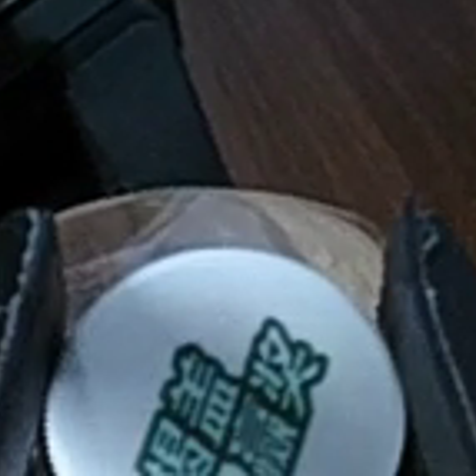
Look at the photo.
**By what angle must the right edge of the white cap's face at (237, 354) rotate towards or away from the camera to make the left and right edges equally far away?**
turn it 5 deg towards the camera

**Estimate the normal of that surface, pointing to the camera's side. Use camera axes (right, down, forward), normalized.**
[0.08, -0.14, -0.99]

